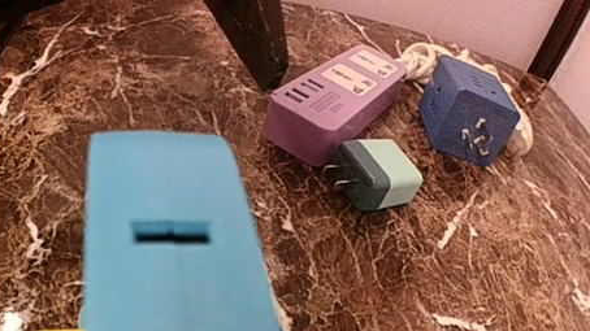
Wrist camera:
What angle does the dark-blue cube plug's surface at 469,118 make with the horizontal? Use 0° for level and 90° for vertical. 89 deg
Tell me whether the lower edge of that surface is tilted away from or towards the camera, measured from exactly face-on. Away from the camera
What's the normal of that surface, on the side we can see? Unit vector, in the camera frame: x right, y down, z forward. (-0.03, 0.62, -0.78)
